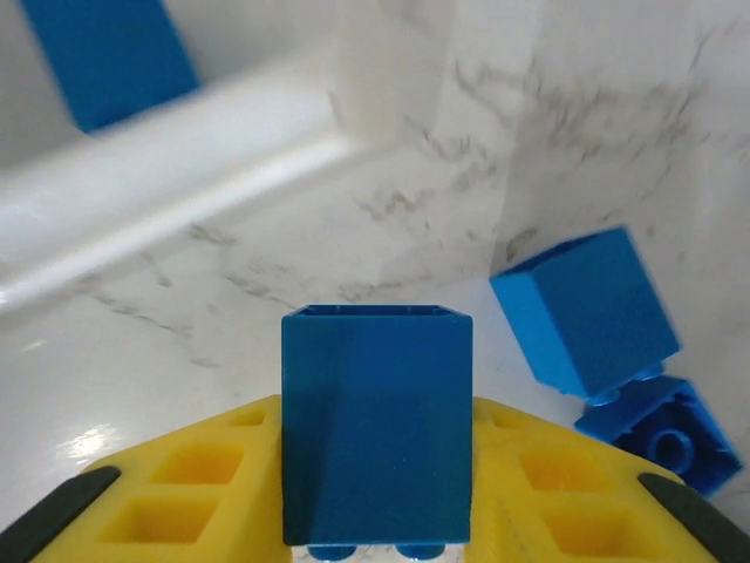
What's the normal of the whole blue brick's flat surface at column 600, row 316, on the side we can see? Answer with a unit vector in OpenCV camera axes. x=0.10, y=-0.06, z=-0.99
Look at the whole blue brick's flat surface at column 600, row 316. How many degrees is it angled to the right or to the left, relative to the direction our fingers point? 8 degrees to the right.
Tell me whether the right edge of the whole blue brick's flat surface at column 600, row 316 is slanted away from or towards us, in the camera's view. Away from us.
